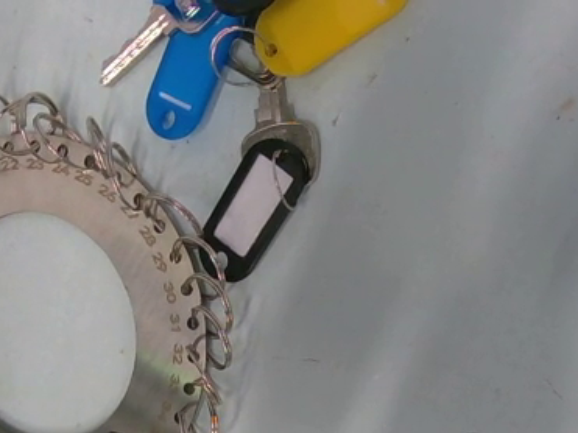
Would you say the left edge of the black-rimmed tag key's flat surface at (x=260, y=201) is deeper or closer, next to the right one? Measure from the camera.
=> Deeper
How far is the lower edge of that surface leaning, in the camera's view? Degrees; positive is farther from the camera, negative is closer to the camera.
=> -3
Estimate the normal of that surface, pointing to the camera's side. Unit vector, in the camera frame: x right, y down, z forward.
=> x=-0.30, y=-0.03, z=-0.95
